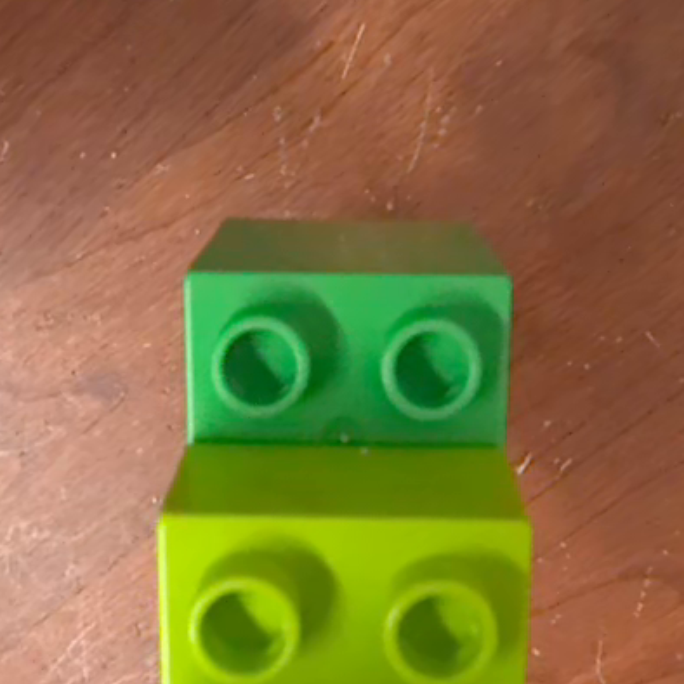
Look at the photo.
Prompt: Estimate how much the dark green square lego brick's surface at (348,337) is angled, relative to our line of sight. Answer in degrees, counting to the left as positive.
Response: 4

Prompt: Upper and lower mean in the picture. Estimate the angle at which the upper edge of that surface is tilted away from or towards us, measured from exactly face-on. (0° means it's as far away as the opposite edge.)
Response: towards us by 6°

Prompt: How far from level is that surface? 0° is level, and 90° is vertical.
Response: 8°

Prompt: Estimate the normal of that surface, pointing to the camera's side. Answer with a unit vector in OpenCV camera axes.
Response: x=-0.07, y=0.11, z=-0.99

